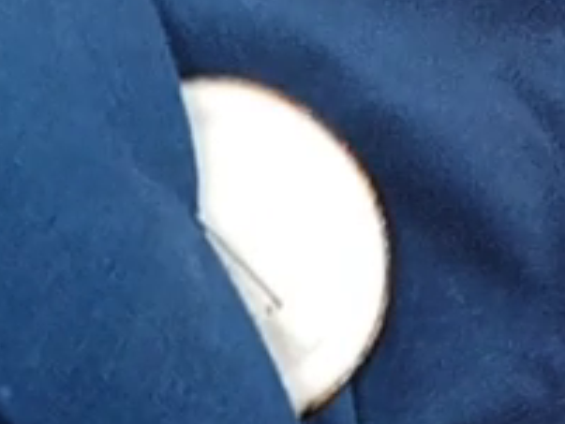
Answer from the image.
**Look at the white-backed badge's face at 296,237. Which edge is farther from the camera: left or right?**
the right edge

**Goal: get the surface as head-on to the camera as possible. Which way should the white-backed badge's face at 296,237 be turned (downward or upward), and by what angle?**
turn it 14° downward

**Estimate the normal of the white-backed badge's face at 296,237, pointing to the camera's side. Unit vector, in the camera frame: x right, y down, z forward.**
x=0.50, y=-0.23, z=-0.83

